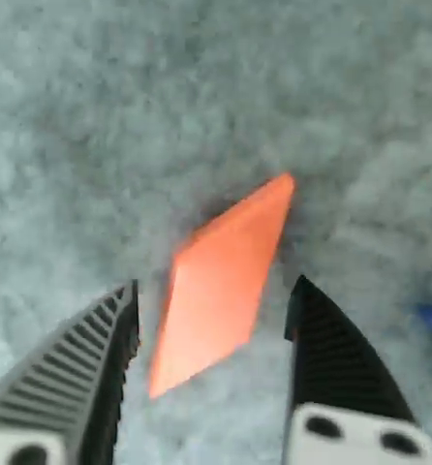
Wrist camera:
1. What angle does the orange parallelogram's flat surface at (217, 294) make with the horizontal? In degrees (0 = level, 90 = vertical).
3 deg.
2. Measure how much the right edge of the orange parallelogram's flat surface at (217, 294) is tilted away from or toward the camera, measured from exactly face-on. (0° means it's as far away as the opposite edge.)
Away from the camera by 9 deg.
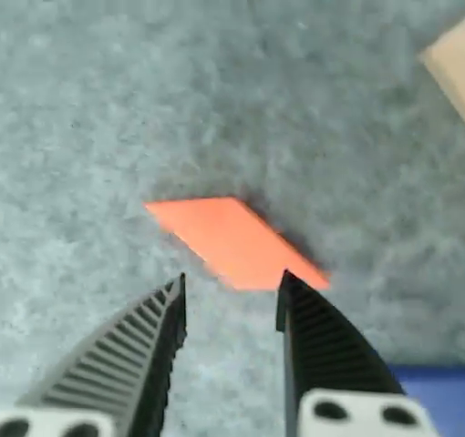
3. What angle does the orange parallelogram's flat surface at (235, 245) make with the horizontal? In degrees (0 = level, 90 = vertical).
4 deg.
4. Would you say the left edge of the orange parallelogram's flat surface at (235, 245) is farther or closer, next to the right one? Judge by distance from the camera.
Farther.
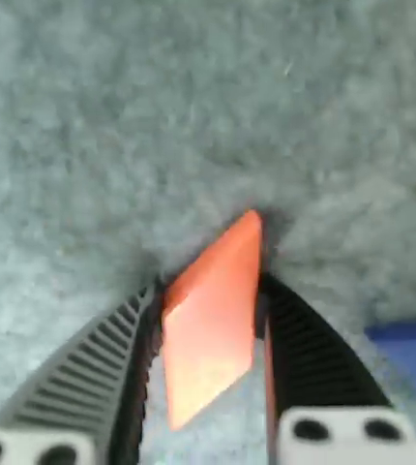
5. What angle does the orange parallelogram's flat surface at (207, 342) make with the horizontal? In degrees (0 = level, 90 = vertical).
6 deg.
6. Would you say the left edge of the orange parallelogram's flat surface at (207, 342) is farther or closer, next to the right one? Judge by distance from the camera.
Closer.
